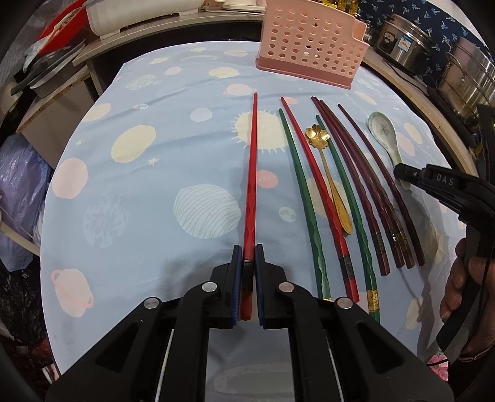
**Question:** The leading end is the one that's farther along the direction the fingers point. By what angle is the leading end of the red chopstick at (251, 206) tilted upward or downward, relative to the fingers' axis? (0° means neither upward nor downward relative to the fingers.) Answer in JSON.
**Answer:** {"direction": "up", "degrees": 44}

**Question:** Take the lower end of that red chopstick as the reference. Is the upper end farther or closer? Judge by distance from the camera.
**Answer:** farther

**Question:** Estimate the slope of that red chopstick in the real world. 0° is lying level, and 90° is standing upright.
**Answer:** 3 degrees

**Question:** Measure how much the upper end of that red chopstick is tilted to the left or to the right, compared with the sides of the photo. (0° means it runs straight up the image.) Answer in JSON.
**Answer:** {"direction": "right", "degrees": 2}

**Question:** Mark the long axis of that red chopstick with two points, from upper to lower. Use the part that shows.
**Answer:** (255, 92) and (245, 320)

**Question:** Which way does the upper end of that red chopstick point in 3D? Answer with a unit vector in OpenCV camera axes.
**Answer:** (0.05, -0.86, 0.52)

